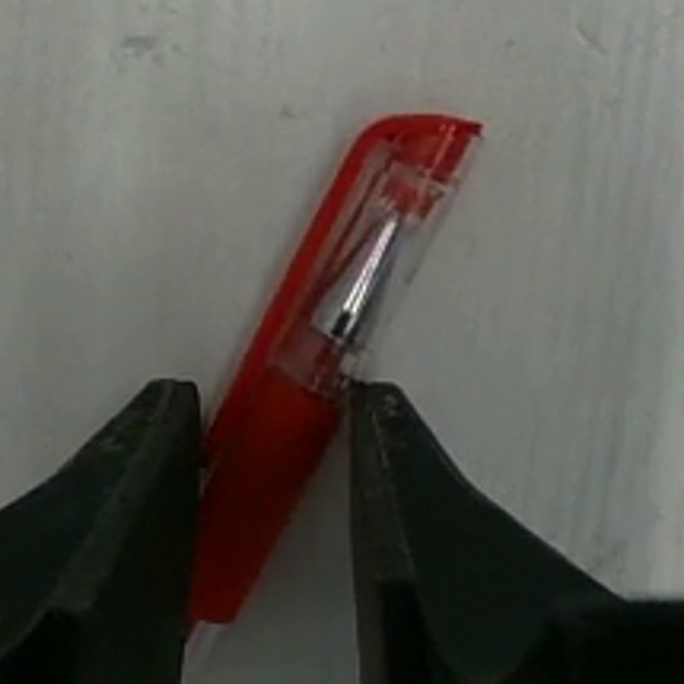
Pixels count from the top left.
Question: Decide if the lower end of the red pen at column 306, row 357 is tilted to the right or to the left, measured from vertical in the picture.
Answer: Left

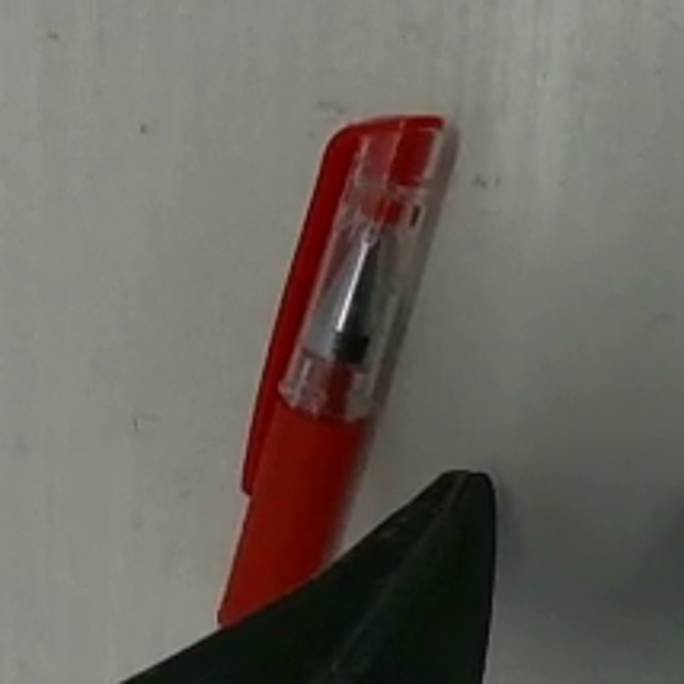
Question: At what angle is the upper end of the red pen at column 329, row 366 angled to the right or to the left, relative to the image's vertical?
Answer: 14 deg right

